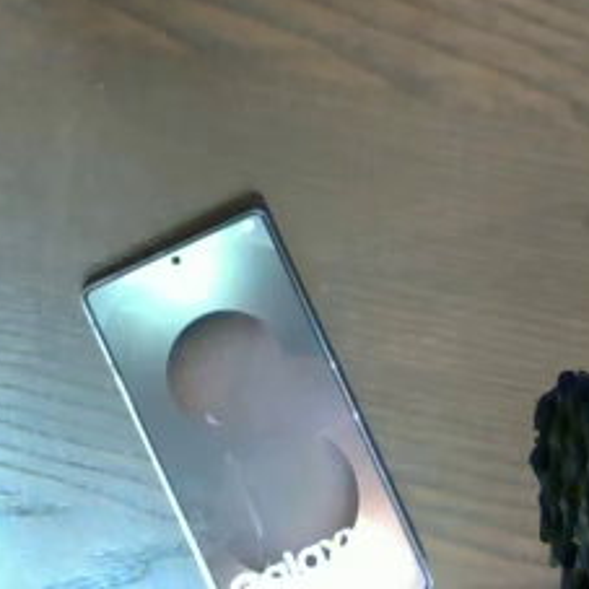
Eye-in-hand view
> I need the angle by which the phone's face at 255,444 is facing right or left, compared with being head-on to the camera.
Right by 12 deg
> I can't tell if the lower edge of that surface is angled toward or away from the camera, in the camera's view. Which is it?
Away from the camera
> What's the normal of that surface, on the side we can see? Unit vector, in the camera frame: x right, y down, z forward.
[0.24, 0.11, -0.96]
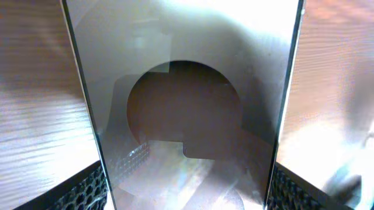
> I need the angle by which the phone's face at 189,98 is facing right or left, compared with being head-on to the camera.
Left by 2 deg
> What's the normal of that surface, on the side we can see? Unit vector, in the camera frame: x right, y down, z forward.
[-0.04, 0.35, -0.93]
